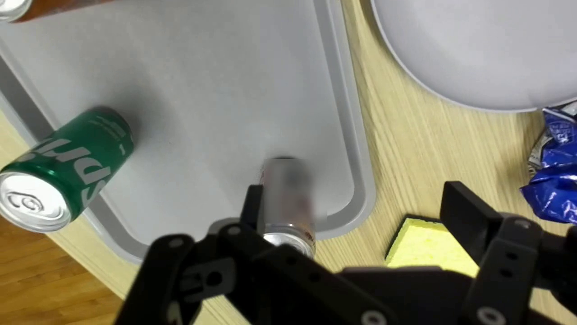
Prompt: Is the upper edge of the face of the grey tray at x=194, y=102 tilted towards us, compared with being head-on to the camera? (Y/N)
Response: Y

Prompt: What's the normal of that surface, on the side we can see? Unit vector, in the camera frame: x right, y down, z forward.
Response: [-0.03, 0.52, -0.85]

